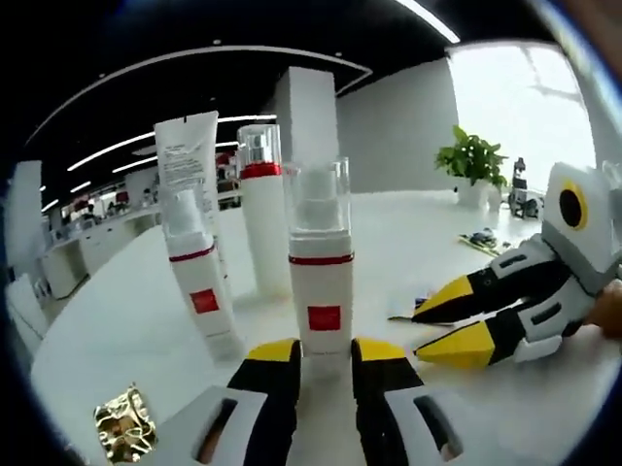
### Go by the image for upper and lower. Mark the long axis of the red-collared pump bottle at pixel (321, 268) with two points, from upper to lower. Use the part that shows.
(316, 160) and (327, 375)

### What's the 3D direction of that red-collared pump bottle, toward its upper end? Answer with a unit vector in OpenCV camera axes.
[-0.06, -0.98, -0.21]

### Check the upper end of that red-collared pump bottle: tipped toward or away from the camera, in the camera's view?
toward

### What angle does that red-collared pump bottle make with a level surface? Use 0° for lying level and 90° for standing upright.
86°

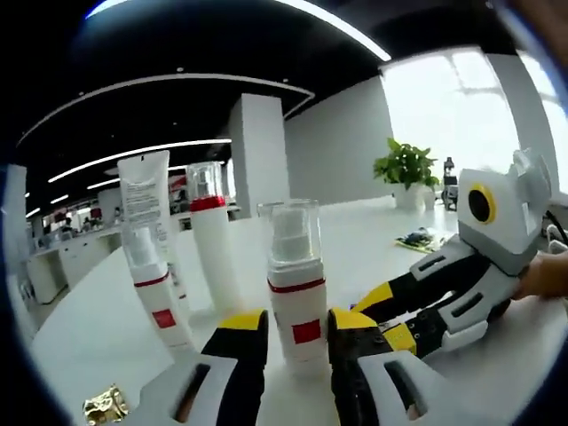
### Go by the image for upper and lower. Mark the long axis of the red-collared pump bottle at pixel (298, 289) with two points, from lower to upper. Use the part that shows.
(309, 376) and (287, 200)

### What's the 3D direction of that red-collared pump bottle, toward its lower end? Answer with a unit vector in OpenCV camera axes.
[0.12, 0.99, 0.07]

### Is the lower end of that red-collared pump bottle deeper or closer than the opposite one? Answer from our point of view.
deeper

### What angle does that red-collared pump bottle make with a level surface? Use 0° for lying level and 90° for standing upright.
86°

